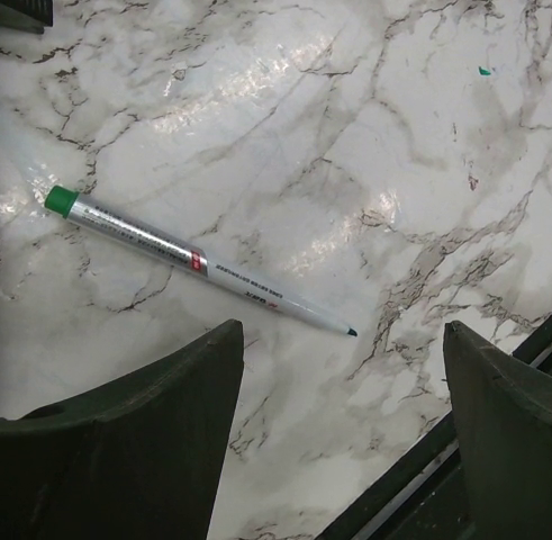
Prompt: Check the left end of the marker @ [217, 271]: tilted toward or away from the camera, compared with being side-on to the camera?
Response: Toward.

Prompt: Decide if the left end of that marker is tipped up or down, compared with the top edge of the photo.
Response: Up.

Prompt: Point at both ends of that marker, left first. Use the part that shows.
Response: [47, 195] and [357, 333]

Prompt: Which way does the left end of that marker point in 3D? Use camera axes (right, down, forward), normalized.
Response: x=-0.83, y=-0.41, z=-0.38

